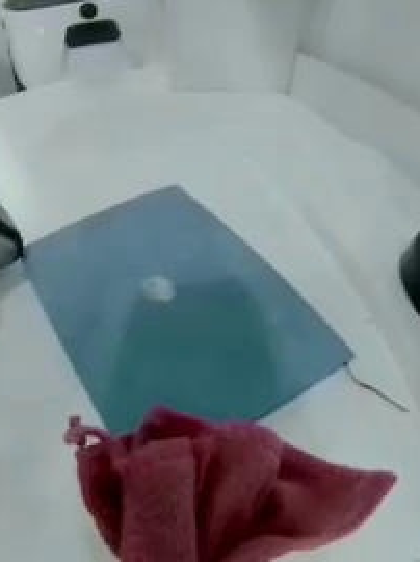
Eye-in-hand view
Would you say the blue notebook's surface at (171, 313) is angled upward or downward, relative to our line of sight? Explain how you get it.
Normal (right, down, forward): x=0.04, y=-0.72, z=-0.69
Result: up
